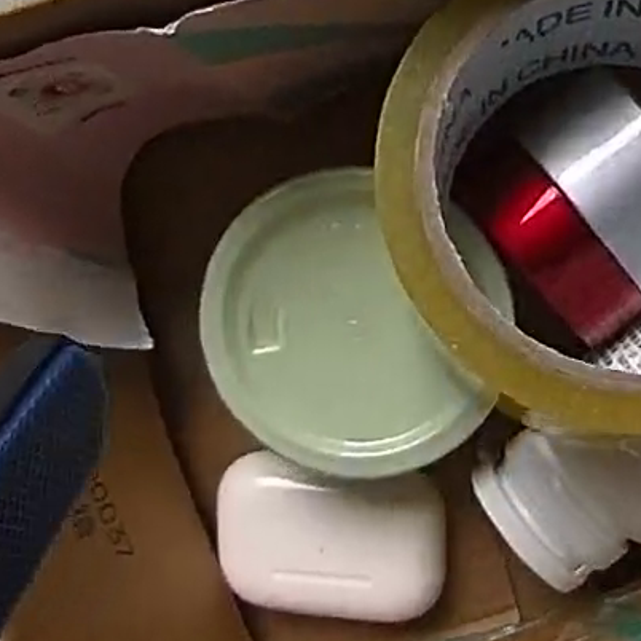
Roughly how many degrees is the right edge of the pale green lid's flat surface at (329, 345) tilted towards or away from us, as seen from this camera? 11° towards
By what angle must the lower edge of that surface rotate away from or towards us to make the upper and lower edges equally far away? Turn it 8° towards us
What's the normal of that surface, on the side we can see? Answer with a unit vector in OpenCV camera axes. (-0.19, 0.11, -0.97)
